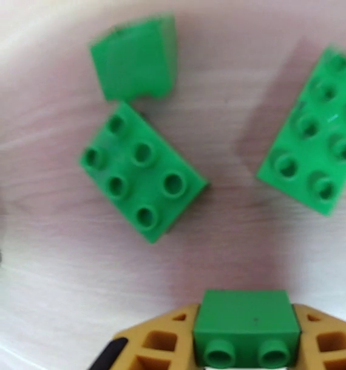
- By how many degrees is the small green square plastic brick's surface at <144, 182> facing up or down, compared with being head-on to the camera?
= down by 1°
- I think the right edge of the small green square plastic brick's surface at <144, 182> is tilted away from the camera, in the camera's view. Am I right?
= nope
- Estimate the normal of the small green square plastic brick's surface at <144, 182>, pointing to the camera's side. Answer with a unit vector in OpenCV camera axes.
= x=-0.22, y=0.02, z=-0.97
